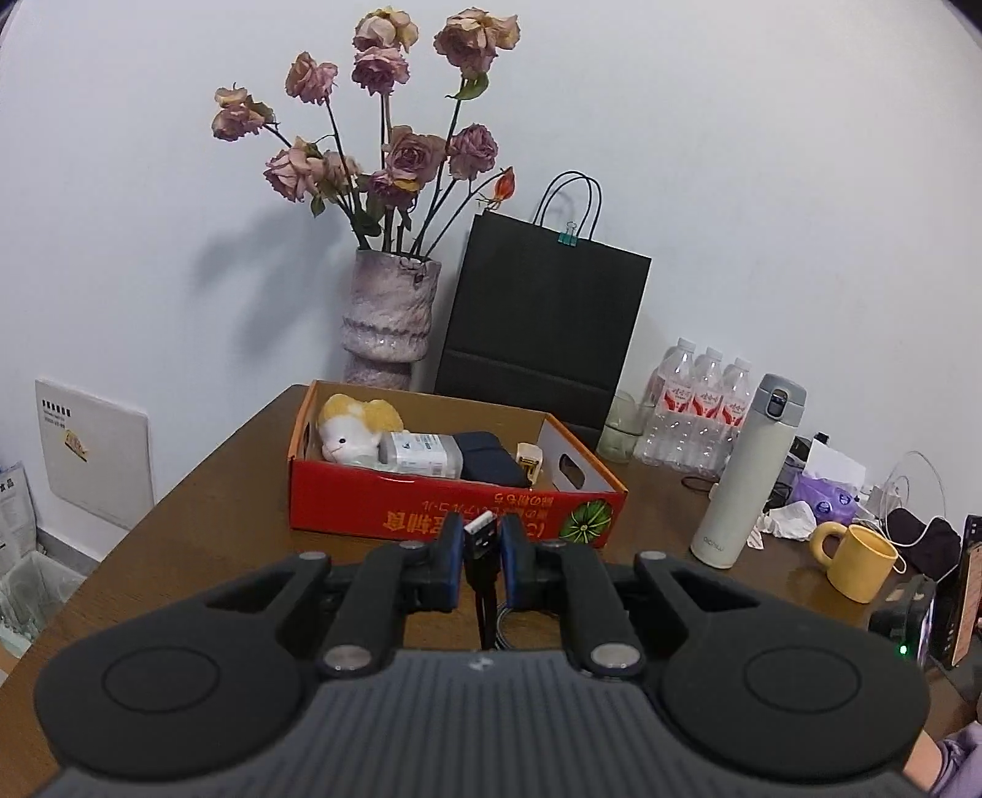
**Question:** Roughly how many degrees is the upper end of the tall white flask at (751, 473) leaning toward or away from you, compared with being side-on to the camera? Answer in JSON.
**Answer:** {"direction": "toward", "degrees": 16}

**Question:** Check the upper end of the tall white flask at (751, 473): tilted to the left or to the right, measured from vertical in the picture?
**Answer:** Right.

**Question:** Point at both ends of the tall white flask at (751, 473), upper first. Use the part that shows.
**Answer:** (786, 379) and (707, 564)

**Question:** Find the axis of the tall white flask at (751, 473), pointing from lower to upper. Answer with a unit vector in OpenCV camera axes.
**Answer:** (0.22, -0.93, -0.29)

